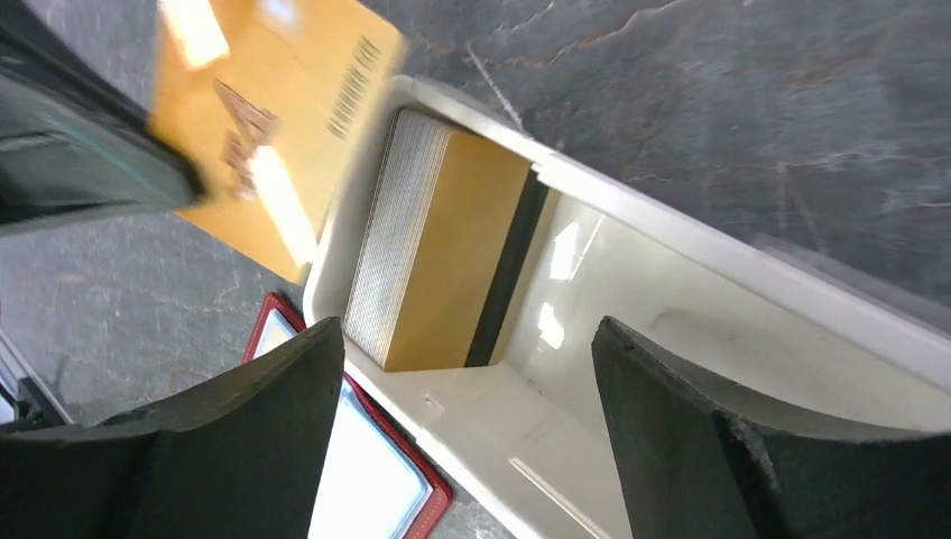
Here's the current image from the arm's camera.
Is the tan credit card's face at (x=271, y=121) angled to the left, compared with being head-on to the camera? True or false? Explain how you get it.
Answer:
Normal (right, down, forward): [-0.24, 0.50, -0.83]
Result: true
